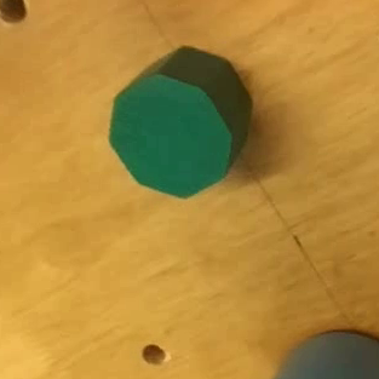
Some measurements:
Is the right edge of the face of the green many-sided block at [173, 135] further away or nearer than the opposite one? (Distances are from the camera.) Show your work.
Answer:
Normal (right, down, forward): x=-0.23, y=0.35, z=-0.91
Result: nearer
